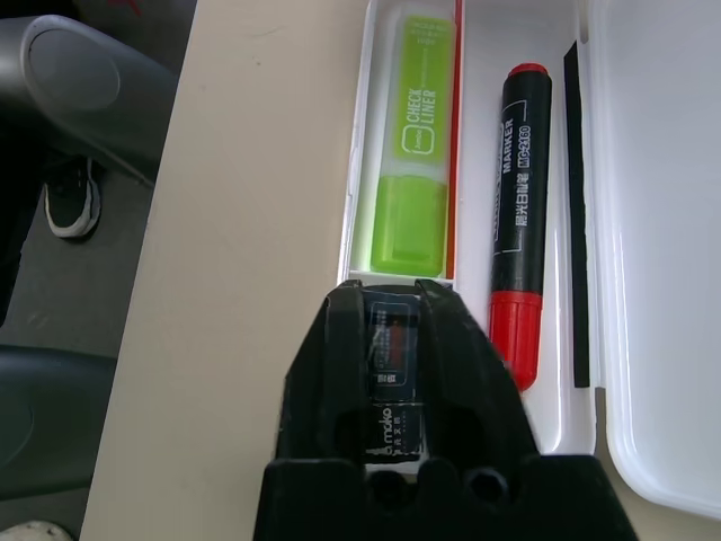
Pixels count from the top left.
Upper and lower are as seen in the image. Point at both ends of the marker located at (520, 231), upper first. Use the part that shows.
(527, 63) and (512, 389)
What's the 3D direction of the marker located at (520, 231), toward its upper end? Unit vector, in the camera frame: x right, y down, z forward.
x=0.12, y=-0.97, z=0.22
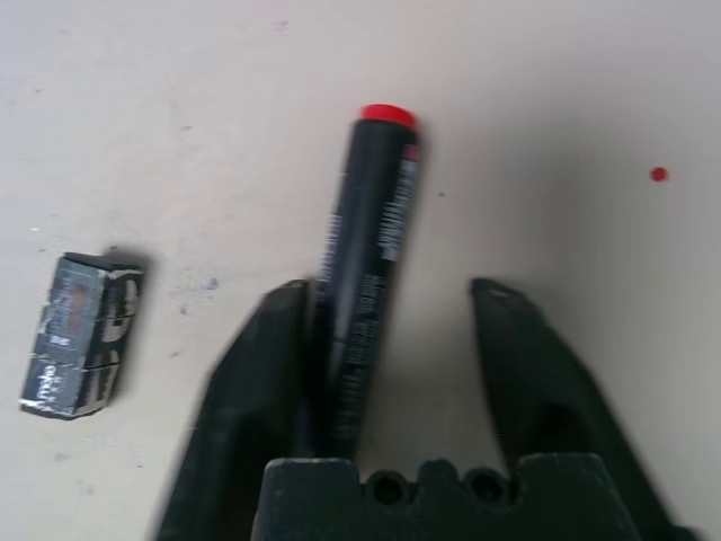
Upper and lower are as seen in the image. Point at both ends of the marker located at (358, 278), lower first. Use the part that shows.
(324, 454) and (391, 105)
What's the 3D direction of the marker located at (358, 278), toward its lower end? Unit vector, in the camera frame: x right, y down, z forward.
x=-0.19, y=0.98, z=-0.09
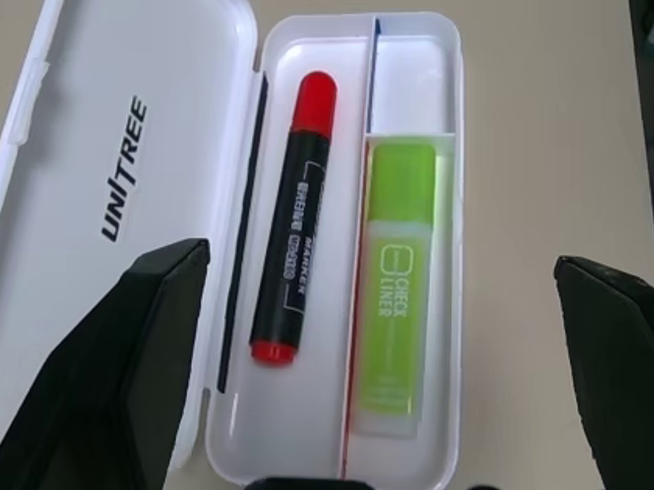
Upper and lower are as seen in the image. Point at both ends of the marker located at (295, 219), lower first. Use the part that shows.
(268, 364) and (323, 72)
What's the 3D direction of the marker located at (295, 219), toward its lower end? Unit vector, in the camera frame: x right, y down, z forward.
x=-0.15, y=0.92, z=-0.35
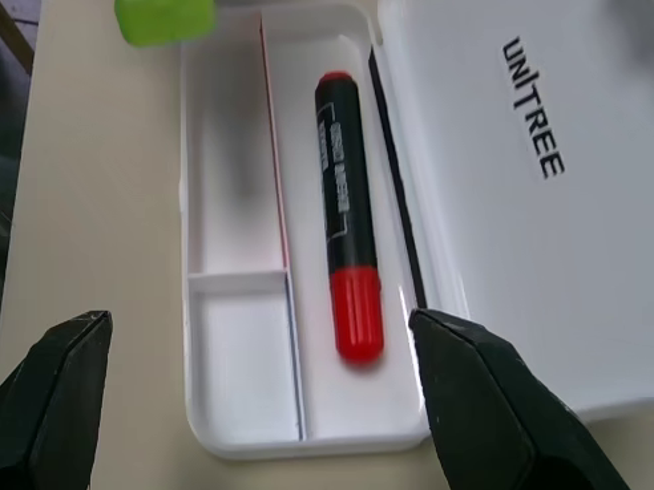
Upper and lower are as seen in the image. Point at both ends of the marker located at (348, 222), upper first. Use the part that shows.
(335, 71) and (360, 364)
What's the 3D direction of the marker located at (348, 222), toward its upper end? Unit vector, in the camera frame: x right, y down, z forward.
x=-0.07, y=-0.90, z=0.43
